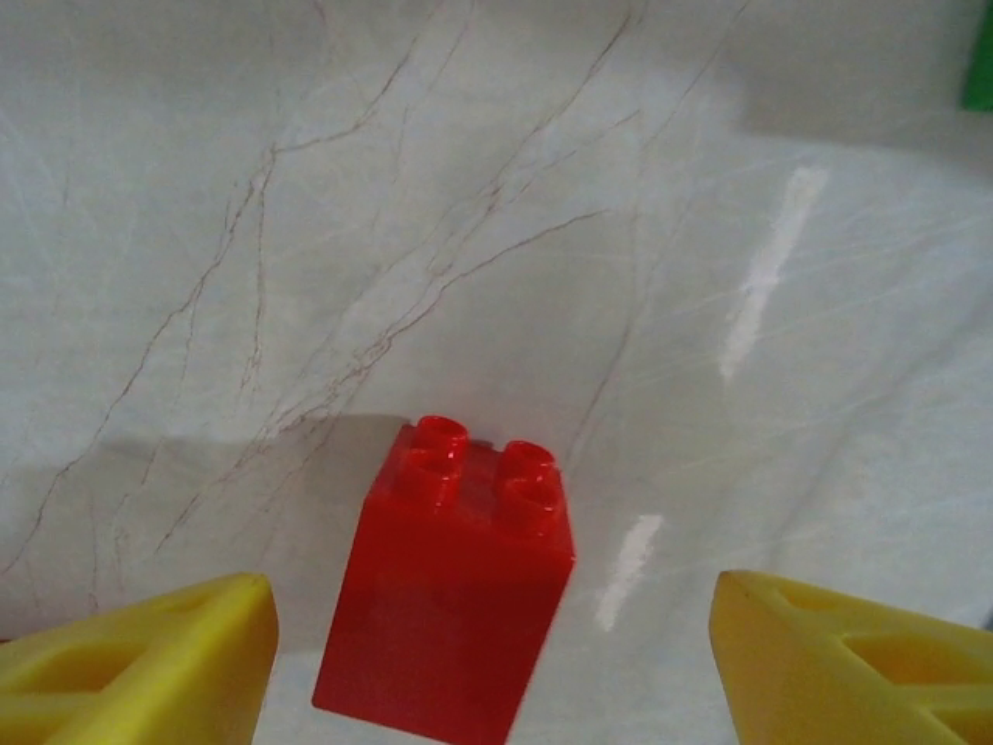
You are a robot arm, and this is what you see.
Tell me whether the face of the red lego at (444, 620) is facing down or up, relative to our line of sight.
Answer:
down
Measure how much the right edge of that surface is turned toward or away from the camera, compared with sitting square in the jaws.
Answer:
toward by 3 degrees
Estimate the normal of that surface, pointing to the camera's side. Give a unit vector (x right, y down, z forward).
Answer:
x=-0.04, y=0.25, z=-0.97
